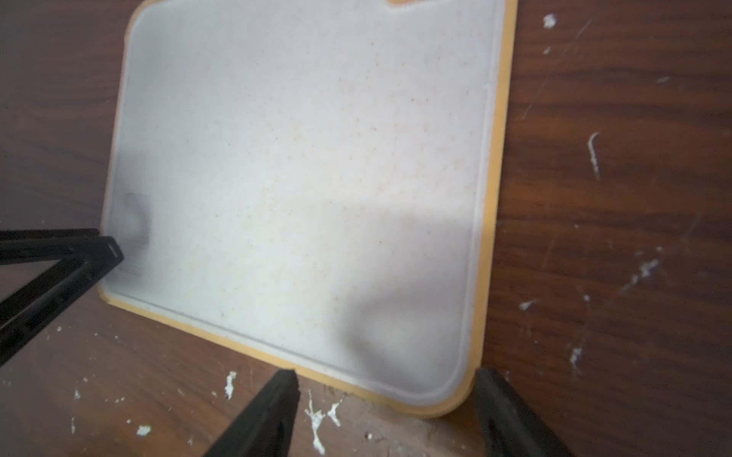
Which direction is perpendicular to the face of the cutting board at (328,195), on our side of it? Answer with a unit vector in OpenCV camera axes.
x=-0.39, y=-0.09, z=-0.92
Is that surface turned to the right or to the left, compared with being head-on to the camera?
left
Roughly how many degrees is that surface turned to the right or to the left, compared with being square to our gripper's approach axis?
24° left
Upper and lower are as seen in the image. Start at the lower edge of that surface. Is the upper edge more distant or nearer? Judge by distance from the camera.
more distant
